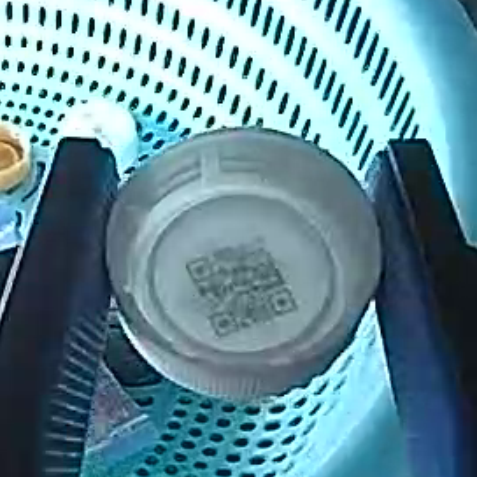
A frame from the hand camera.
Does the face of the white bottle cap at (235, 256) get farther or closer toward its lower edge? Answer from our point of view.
Closer.

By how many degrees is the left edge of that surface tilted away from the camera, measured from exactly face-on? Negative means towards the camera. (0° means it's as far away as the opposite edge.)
2

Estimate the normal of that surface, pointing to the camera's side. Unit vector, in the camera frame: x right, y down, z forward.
(-0.03, -0.23, -0.97)

